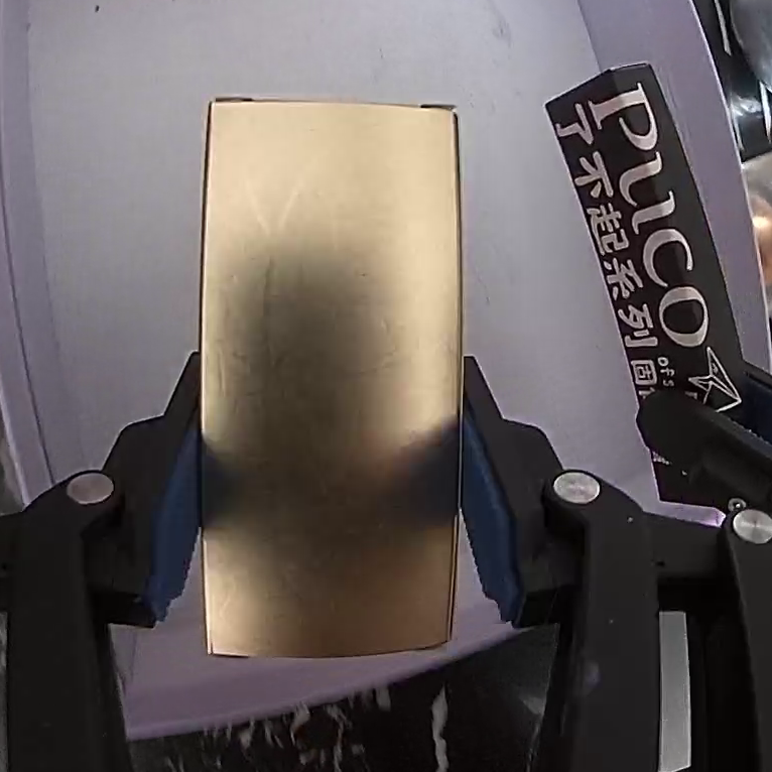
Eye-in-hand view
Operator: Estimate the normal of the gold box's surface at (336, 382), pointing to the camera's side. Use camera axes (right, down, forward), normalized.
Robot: [0.20, 0.14, -0.97]
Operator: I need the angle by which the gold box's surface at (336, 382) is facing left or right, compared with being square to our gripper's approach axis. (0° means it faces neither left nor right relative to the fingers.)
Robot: 6° right.
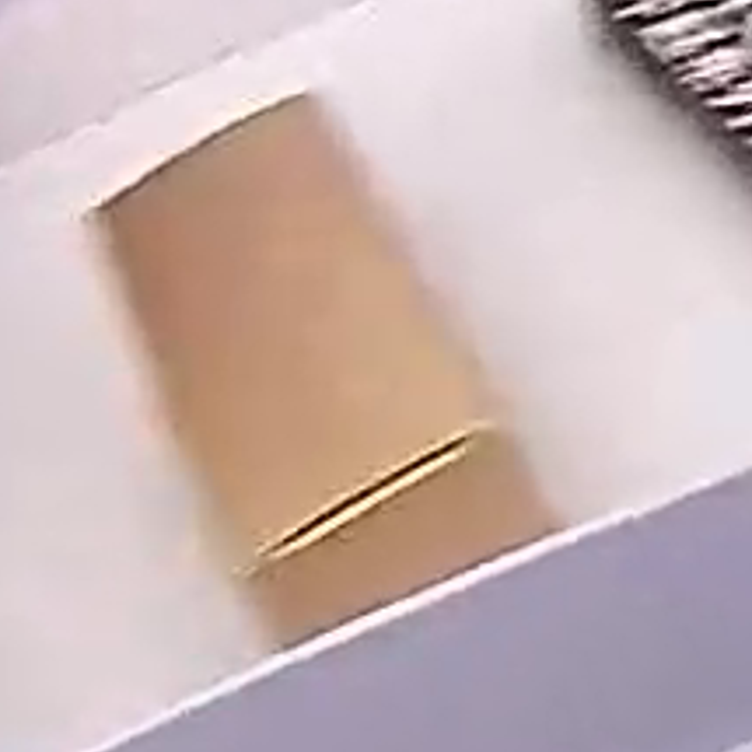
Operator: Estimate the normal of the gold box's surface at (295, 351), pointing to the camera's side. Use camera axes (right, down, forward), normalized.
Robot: [-0.33, -0.66, -0.67]
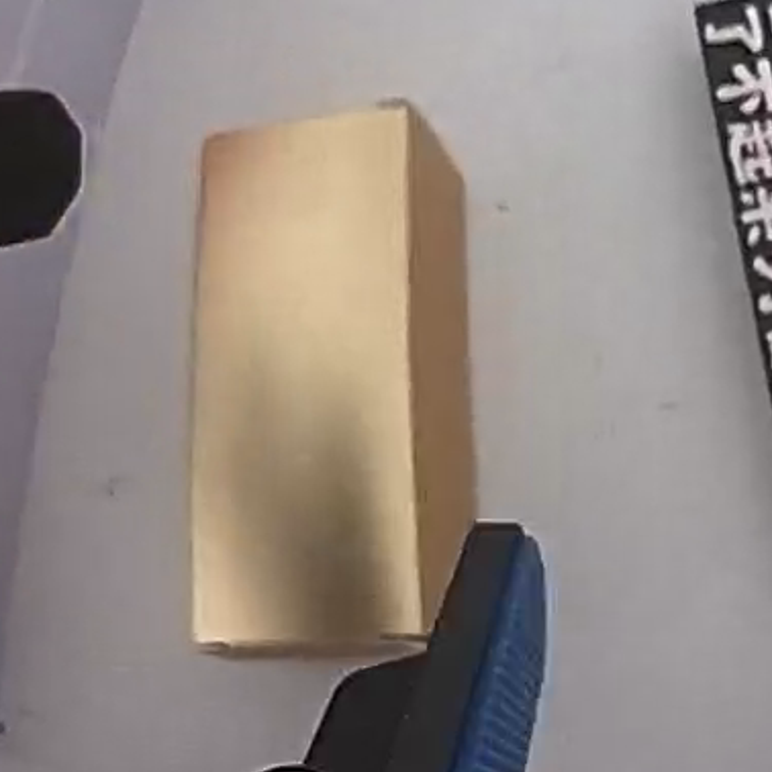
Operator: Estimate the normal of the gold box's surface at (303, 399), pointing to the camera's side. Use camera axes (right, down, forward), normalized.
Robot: [-0.33, -0.24, -0.91]
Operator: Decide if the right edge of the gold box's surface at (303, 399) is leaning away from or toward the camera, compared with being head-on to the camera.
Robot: Toward.
